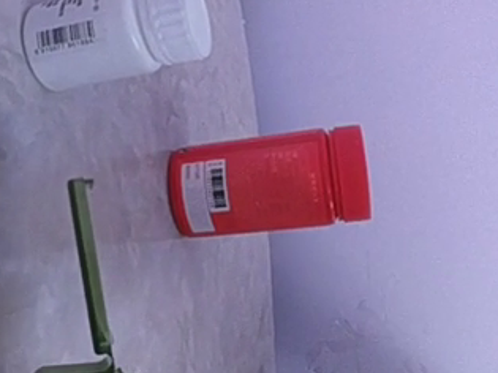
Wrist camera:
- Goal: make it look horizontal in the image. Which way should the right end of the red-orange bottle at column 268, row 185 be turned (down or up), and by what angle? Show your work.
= Ends: right column 368, row 172; left column 169, row 198
Result: Turn it down by 7°
